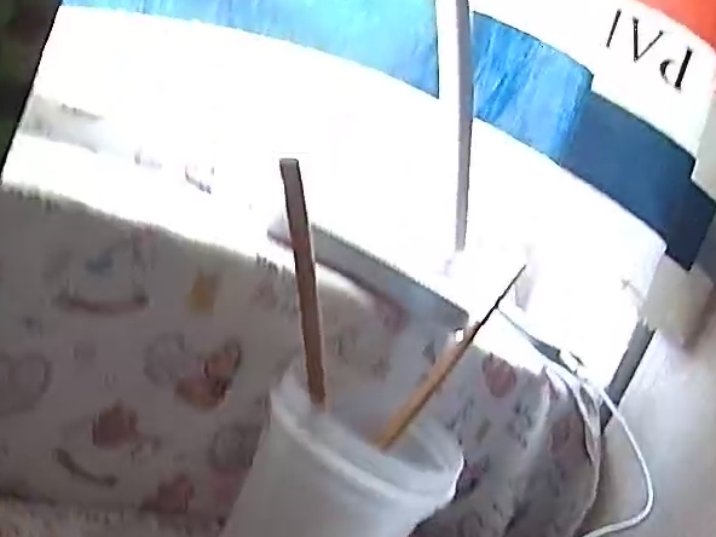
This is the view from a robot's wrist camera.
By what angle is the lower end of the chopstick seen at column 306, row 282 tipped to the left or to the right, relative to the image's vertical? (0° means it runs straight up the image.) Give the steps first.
Ends: lower column 318, row 407; upper column 288, row 158
Result: Right by 7°.
